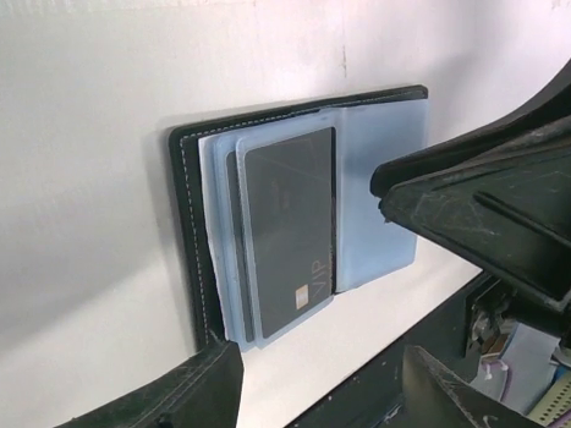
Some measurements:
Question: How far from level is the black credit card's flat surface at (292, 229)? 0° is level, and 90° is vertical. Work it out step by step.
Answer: Normal (right, down, forward): (0.69, 0.22, -0.69)
Up: (0.67, 0.24, -0.70)
Result: 2 degrees.

